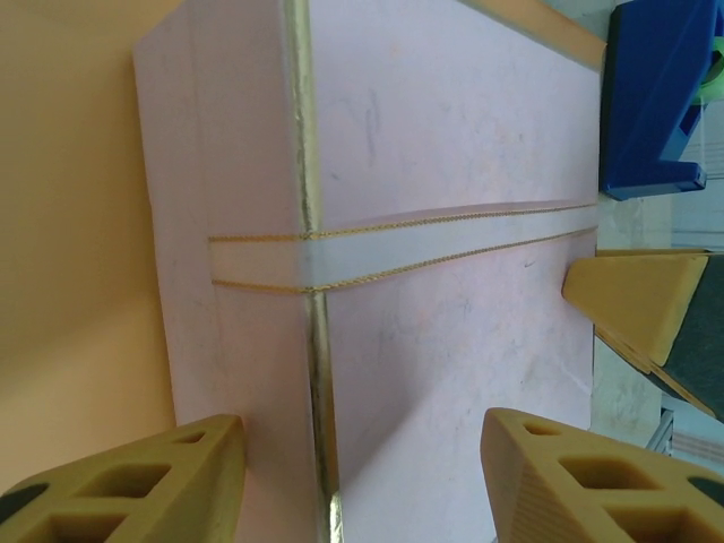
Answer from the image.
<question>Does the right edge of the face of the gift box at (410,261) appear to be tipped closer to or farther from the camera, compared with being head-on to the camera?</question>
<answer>farther</answer>
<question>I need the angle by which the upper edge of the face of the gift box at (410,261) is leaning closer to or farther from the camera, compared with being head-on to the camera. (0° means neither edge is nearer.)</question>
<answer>6° closer</answer>
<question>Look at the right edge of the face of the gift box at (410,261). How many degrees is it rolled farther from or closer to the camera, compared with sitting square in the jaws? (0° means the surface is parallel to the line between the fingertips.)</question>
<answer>46° farther</answer>
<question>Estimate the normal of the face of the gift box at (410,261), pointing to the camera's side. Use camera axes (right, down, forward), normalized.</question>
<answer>x=0.72, y=0.07, z=-0.69</answer>
